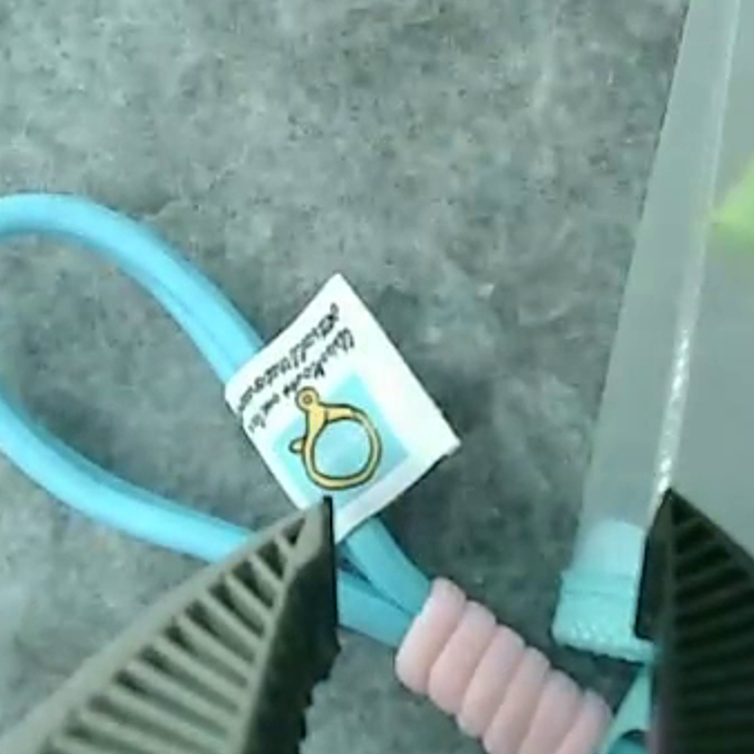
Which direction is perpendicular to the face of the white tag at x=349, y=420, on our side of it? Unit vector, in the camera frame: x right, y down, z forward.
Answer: (-0.27, -0.21, -0.94)
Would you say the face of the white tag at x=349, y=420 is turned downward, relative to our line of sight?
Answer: Nope.
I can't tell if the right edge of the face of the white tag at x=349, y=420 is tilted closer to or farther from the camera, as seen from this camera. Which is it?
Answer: Closer.
